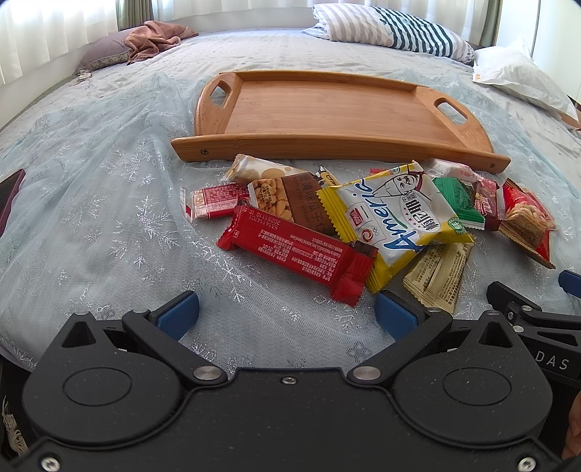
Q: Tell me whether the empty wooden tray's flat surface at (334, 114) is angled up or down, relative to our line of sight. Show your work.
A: Normal (right, down, forward): (0.03, -0.66, -0.75)
Result: up
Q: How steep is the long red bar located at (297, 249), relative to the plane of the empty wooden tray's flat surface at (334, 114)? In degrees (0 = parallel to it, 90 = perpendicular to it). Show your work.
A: Ends: left (227, 218); right (368, 279)
Axis, right to left (right, down, forward): (-0.89, -0.38, 0.26)
Other normal: (0.03, -0.66, -0.75)
Result: 1 degree
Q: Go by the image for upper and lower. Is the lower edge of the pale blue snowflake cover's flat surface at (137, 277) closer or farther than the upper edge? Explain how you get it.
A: Normal (right, down, forward): (0.03, -0.67, -0.74)
Result: closer
